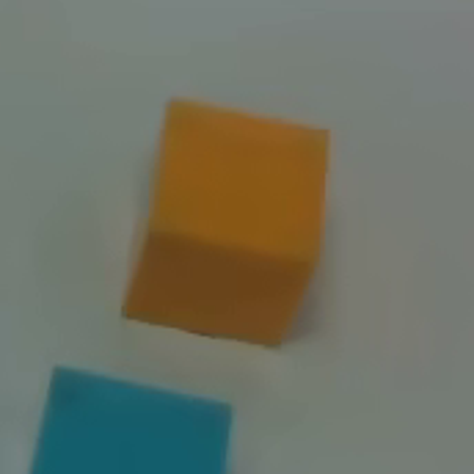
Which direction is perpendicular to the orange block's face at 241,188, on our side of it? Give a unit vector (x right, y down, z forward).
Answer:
[0.29, -0.54, -0.79]
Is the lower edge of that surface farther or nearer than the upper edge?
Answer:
Nearer.
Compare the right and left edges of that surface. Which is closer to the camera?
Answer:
The left edge.
